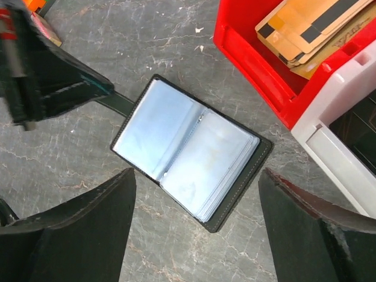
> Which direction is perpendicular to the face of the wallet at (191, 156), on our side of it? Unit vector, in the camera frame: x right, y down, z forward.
(-0.48, -0.17, -0.86)
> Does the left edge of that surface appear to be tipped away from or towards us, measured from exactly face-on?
away
